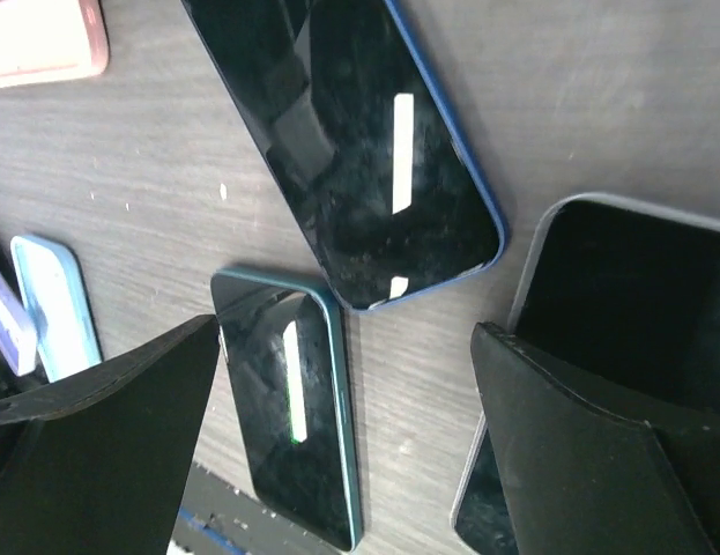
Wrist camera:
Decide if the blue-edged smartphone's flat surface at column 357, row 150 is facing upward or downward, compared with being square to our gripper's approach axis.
Upward
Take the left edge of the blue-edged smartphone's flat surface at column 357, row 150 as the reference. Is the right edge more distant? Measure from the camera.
No
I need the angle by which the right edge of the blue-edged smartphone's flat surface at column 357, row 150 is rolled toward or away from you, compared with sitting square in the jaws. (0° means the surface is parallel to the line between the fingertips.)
Toward me by 32 degrees
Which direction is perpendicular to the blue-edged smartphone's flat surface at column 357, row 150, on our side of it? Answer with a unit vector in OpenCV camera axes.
x=-0.51, y=0.33, z=-0.79
